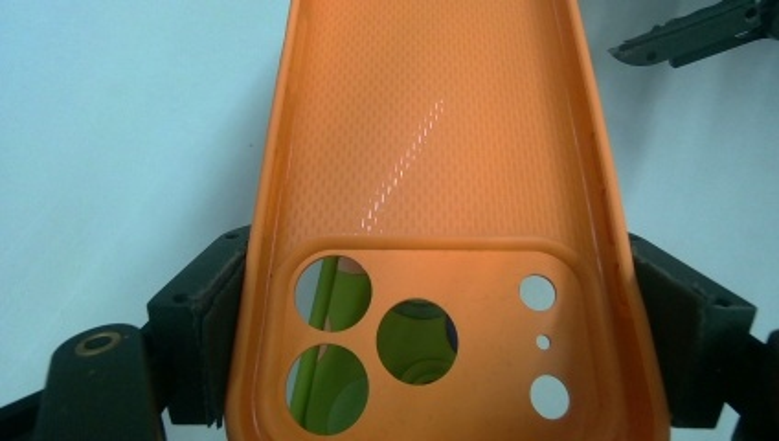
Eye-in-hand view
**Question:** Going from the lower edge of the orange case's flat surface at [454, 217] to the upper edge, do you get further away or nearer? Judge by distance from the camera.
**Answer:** Further away

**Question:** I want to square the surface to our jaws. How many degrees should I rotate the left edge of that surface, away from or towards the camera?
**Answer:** Turn it 1° towards the camera

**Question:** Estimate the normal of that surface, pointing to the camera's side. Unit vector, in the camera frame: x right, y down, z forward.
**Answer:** (-0.02, -0.38, -0.93)

